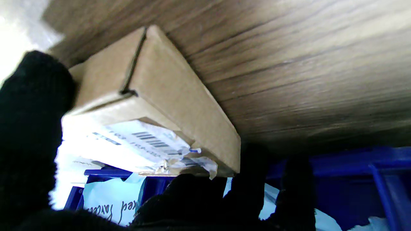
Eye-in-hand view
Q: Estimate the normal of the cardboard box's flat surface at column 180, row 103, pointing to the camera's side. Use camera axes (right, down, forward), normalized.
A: x=0.87, y=-0.12, z=-0.47
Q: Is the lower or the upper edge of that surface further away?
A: Upper
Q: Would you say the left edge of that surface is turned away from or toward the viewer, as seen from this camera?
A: Toward
